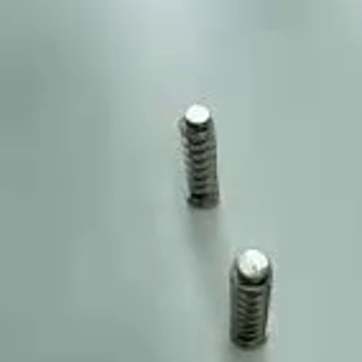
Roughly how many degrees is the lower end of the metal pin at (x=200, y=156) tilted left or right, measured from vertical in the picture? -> 5 degrees right
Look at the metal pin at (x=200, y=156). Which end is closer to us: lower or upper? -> upper
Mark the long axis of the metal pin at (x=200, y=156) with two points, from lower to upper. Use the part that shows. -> (x=204, y=207) and (x=195, y=105)
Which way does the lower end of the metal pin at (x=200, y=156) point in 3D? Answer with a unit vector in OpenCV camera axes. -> [0.09, 0.65, 0.76]
